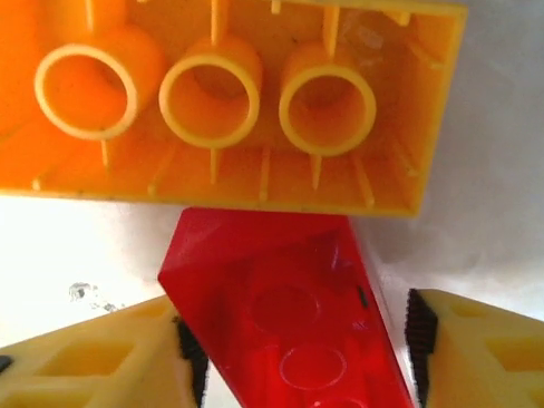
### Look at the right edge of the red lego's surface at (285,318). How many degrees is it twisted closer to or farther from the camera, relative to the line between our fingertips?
5° farther

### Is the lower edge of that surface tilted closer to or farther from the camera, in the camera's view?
Farther

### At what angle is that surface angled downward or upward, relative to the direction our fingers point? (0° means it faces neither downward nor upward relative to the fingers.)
3° up

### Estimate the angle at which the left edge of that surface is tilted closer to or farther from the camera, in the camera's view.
5° closer

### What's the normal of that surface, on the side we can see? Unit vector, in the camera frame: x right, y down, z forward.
[0.02, 0.51, -0.86]

